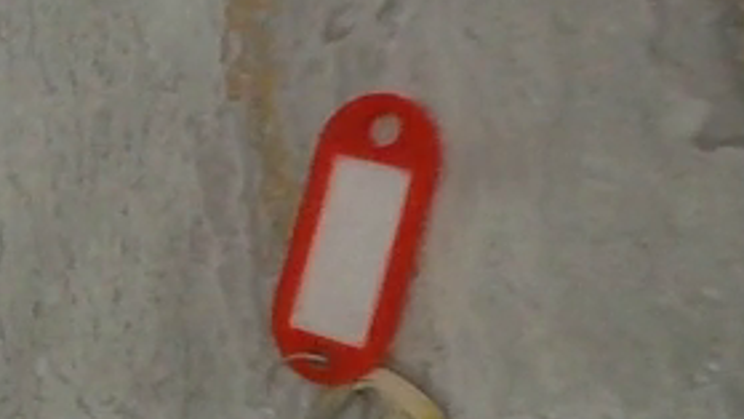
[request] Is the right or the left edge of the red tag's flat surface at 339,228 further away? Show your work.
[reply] Normal (right, down, forward): [-0.32, -0.13, -0.94]
Result: left
